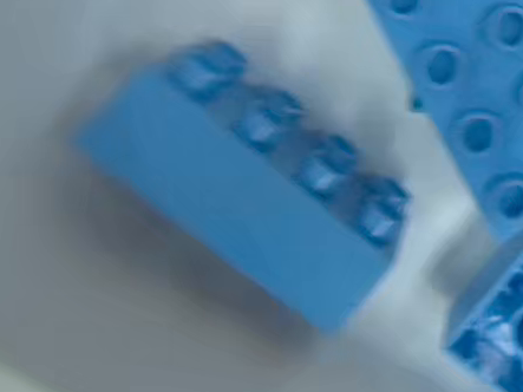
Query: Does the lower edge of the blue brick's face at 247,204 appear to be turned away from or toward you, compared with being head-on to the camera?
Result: away
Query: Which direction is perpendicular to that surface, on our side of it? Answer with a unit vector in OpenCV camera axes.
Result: [-0.14, 0.23, -0.96]
